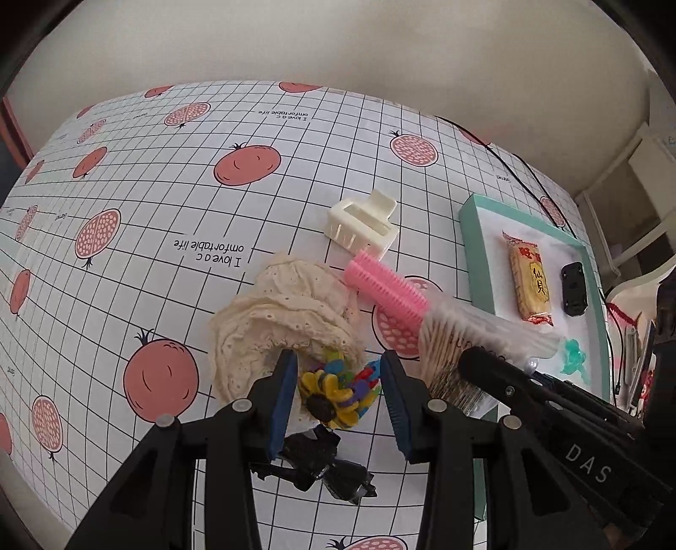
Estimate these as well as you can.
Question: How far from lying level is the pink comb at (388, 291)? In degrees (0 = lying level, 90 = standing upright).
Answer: 5 degrees.

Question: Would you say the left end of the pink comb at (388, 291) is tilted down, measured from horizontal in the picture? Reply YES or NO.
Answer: NO

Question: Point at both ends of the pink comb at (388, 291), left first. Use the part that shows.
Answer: (350, 261) and (426, 322)

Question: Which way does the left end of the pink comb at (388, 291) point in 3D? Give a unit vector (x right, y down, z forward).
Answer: [-0.79, -0.61, 0.07]

